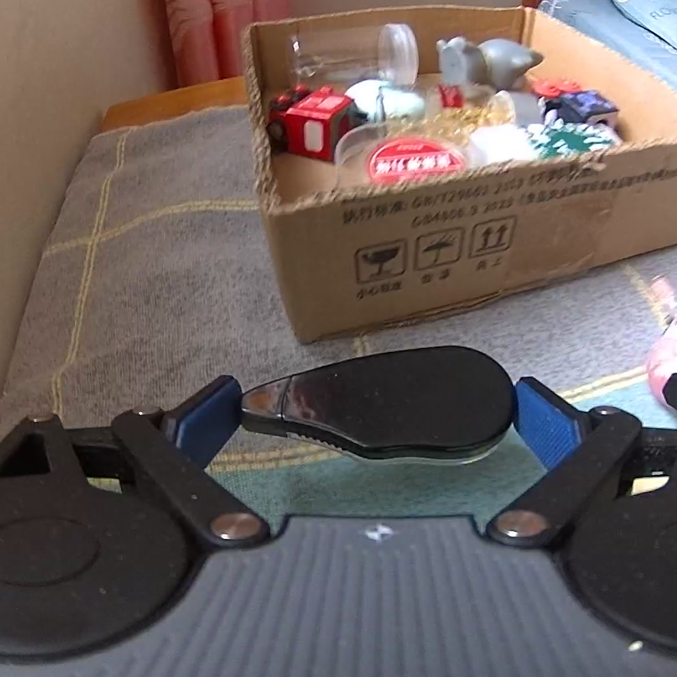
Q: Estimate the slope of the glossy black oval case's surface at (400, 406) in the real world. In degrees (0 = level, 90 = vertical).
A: 5°
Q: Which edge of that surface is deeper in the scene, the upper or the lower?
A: The upper edge
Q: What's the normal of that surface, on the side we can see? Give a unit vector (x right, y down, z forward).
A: [-0.06, -0.64, -0.77]
